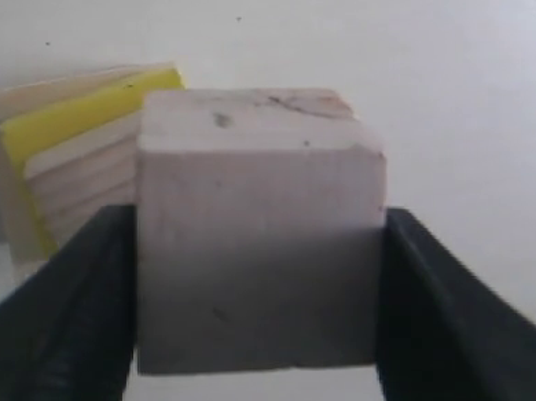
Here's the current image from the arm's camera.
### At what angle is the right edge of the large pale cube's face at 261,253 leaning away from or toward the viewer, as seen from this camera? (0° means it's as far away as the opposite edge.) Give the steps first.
Normal (right, down, forward): [0.11, 0.27, -0.96]
Result: 6° away

